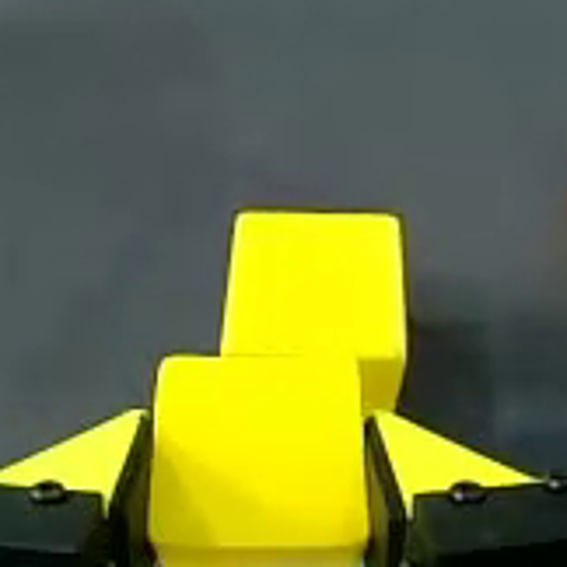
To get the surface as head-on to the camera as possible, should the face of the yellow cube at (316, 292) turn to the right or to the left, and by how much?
0 deg
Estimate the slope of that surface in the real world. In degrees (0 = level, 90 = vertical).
5 deg
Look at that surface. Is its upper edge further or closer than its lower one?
further
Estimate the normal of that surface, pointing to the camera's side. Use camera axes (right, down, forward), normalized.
[-0.03, -0.51, -0.86]
